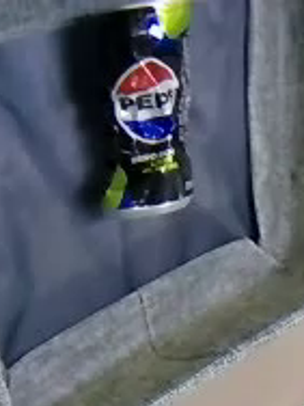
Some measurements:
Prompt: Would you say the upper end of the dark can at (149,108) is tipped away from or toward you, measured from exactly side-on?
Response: Toward

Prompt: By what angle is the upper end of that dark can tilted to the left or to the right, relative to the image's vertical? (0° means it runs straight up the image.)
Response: Left by 1 deg

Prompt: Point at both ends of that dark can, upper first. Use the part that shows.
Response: (150,2) and (154,214)

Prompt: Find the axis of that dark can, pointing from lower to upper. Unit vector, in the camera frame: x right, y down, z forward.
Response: [-0.12, -0.96, -0.26]

